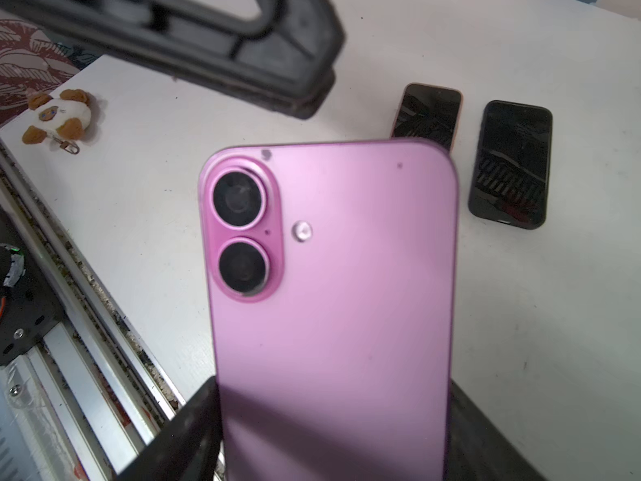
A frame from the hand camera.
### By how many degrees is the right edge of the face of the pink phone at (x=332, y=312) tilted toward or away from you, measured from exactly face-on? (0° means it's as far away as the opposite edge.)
5° toward me.

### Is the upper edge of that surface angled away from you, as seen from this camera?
No.

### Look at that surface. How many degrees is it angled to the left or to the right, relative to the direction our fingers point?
6° to the left.

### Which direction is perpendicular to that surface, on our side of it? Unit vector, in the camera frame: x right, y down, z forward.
[-0.12, 0.19, -0.97]

